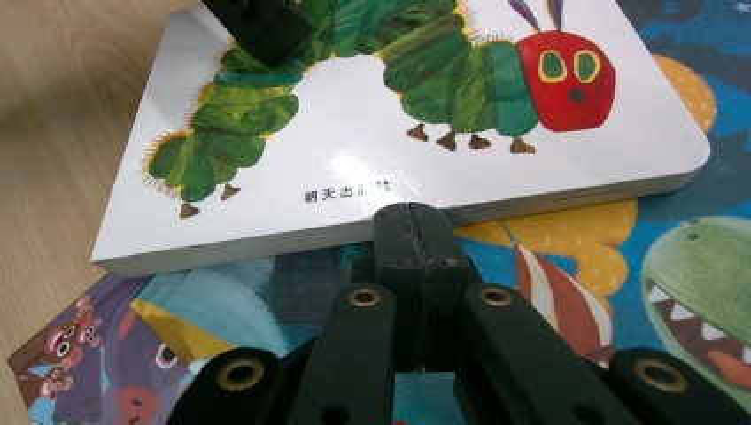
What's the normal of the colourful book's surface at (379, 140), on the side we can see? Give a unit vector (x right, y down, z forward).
x=-0.16, y=-0.47, z=-0.87
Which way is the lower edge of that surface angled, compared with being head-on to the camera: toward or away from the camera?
toward
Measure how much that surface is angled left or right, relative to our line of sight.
left by 11 degrees
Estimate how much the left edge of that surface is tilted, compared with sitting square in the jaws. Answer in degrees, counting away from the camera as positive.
10
